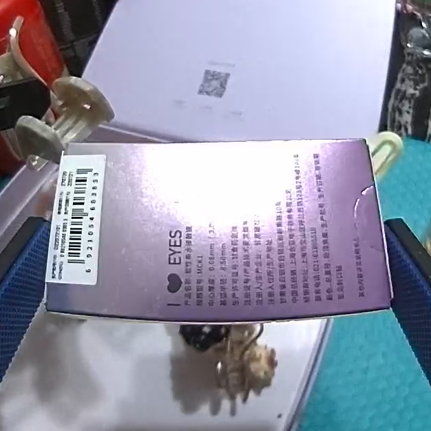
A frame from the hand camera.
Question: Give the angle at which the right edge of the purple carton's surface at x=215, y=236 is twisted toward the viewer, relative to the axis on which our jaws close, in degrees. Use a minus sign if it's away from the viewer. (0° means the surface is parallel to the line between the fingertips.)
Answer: 2

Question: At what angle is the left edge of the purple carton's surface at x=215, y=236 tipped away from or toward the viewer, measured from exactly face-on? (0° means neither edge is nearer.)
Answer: Away from the viewer by 2 degrees

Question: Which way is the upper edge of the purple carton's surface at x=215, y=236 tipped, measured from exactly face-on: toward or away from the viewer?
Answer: Away from the viewer

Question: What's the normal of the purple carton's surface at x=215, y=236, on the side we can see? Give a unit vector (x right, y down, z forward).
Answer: x=-0.04, y=-0.30, z=-0.95

